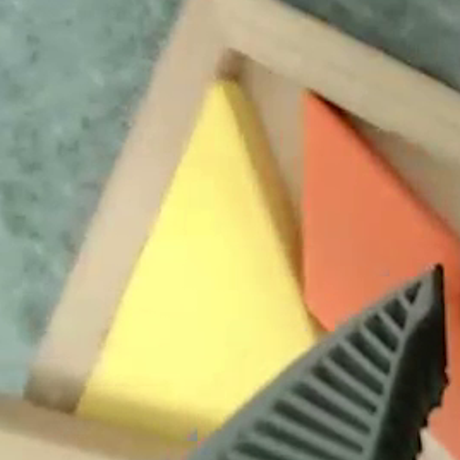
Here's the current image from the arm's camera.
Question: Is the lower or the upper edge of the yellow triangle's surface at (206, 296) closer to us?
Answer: The upper edge.

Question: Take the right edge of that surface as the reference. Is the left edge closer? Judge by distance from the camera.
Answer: No.

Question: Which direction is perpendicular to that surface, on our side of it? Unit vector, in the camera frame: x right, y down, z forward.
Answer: [-0.41, 0.20, -0.89]

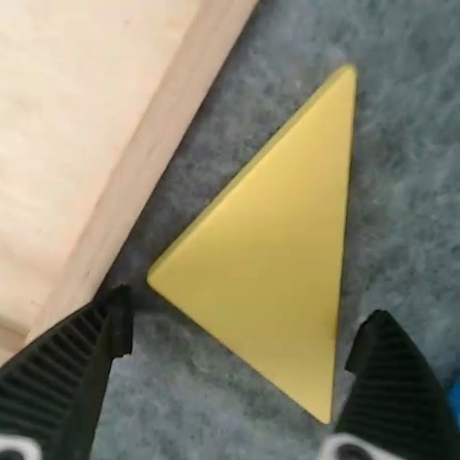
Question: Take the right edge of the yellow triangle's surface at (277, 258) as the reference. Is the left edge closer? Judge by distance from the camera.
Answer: Yes.

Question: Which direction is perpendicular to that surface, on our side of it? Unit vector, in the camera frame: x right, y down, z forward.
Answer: [0.17, 0.27, -0.95]

